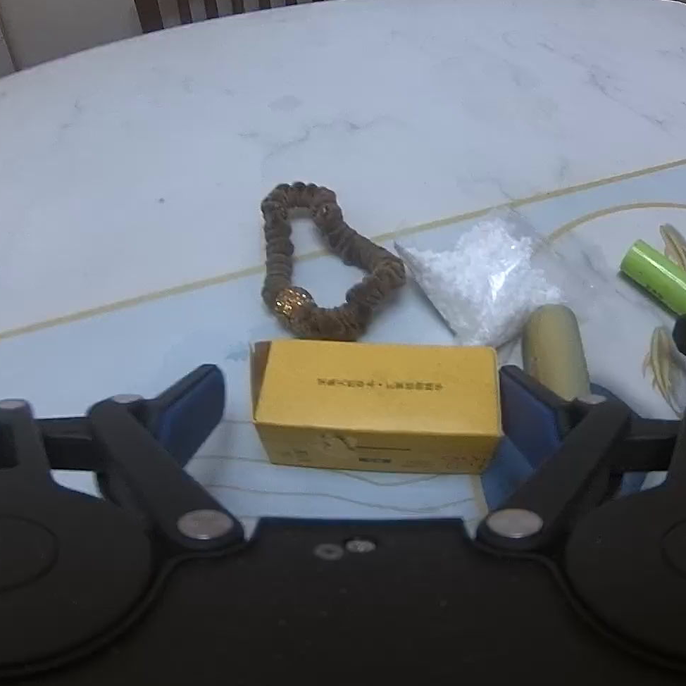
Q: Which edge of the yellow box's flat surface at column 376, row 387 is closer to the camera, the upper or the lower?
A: Lower.
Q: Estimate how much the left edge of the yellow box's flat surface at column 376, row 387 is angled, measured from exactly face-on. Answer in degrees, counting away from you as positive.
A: 0
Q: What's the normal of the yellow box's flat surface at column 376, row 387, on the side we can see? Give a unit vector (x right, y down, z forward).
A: [-0.05, -0.52, -0.85]
